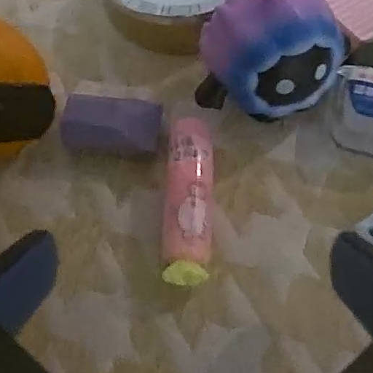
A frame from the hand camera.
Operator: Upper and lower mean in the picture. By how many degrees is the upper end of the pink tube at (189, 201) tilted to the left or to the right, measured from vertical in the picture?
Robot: 2 deg to the right
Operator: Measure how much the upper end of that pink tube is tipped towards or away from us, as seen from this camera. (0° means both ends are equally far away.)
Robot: 23 deg away from us
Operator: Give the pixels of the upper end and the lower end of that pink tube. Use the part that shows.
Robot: (192, 117) and (186, 286)
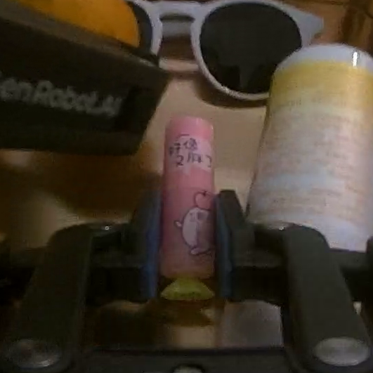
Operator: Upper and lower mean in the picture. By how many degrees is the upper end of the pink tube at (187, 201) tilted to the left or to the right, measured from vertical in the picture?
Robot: 0 deg
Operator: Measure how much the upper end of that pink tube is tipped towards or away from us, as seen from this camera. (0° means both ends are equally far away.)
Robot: 36 deg away from us
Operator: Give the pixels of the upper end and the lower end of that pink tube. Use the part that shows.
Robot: (186, 116) and (188, 285)
